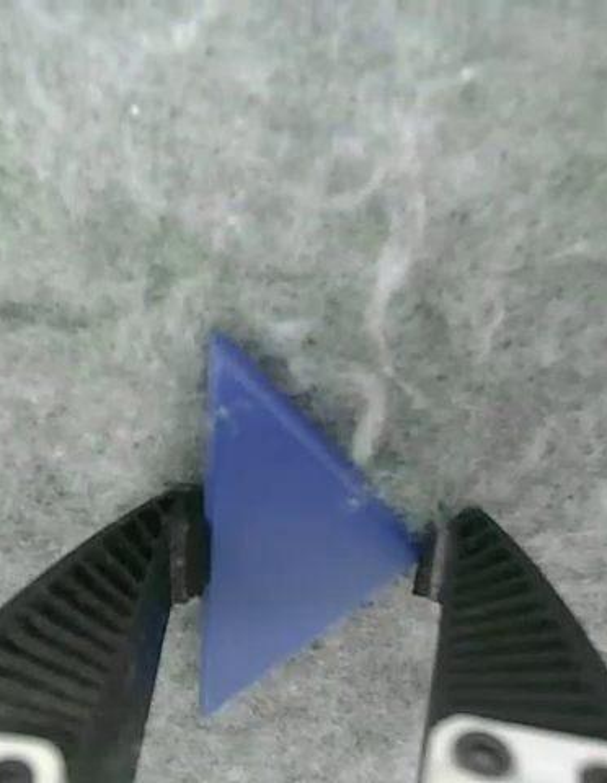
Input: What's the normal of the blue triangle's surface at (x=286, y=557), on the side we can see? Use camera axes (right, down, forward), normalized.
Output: [0.12, 0.41, -0.91]
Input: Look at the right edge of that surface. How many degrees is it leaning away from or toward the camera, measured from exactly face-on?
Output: Away from the camera by 7°.
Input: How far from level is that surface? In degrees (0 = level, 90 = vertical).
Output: 2°.
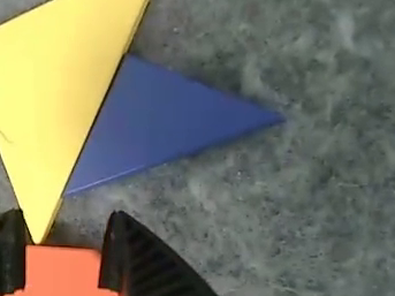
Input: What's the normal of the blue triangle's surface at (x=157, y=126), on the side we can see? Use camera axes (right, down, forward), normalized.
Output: [-0.04, 0.03, -1.00]
